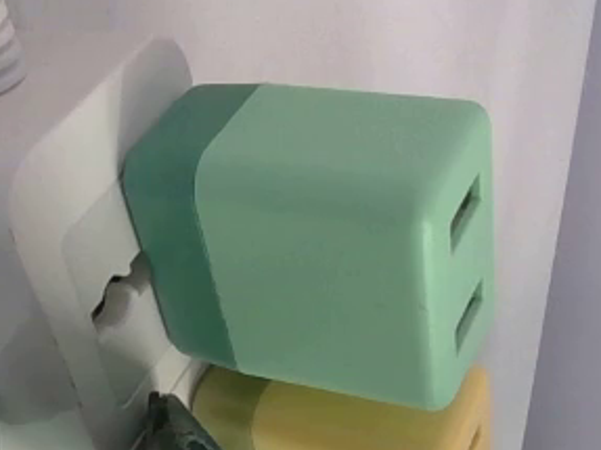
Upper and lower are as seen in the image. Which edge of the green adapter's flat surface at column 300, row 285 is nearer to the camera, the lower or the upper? the upper edge
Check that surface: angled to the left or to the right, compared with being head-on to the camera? to the left
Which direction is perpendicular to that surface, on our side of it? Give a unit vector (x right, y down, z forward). [-0.35, 0.56, -0.75]
